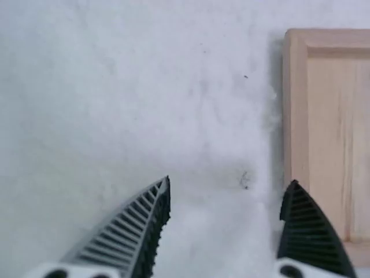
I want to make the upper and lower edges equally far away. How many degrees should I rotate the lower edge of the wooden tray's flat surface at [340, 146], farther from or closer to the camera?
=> 0 degrees
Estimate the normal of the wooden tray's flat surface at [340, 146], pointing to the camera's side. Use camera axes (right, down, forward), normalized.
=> (0.02, -0.03, -1.00)
